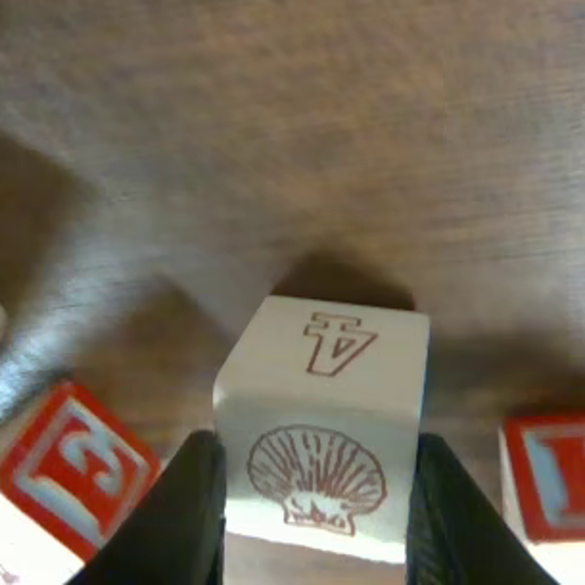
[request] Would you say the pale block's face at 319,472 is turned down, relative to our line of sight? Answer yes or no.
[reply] Yes
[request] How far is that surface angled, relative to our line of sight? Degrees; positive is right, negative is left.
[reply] -14
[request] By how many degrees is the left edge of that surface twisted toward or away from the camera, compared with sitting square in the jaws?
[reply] Away from the camera by 11 degrees
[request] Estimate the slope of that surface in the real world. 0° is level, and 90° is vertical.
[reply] 10 degrees
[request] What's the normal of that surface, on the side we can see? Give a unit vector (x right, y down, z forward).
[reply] [-0.24, 0.31, -0.92]
